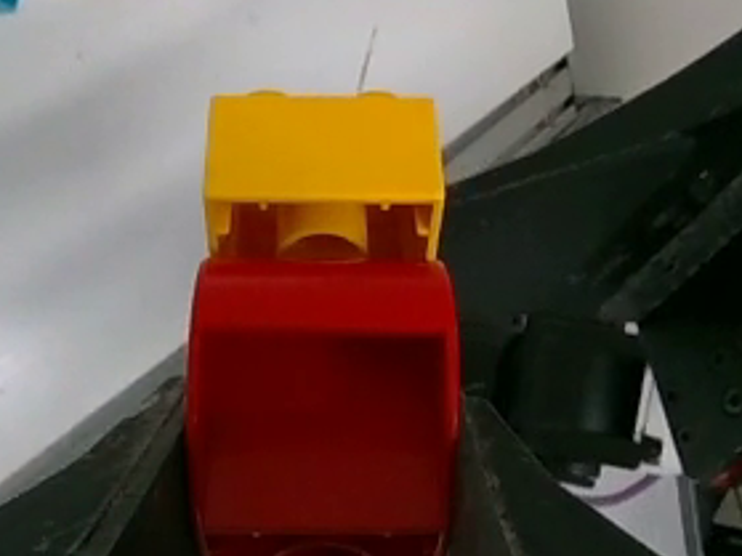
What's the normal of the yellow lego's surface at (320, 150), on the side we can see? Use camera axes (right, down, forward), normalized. x=0.02, y=-0.54, z=-0.84
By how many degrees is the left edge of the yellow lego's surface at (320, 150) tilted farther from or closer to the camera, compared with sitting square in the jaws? 1° closer to the camera
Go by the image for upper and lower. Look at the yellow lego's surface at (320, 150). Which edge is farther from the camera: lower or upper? the upper edge
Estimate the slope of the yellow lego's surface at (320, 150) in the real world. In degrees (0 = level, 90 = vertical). 61°
